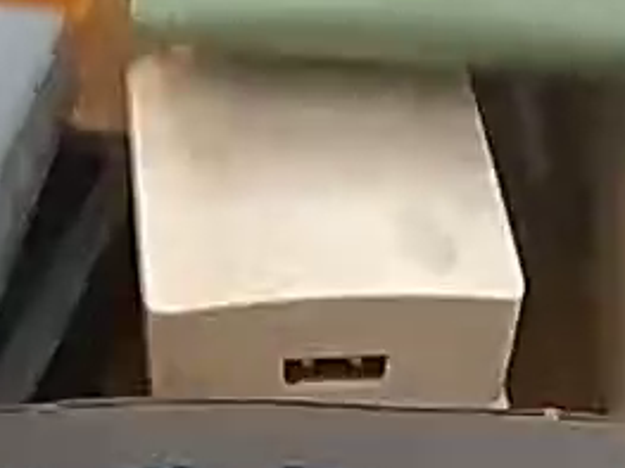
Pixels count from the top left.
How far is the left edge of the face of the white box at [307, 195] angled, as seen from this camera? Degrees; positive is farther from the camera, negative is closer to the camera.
-1
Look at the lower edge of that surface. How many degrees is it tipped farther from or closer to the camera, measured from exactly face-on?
47° closer
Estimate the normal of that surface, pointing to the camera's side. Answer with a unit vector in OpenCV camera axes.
(0.02, -0.71, -0.70)
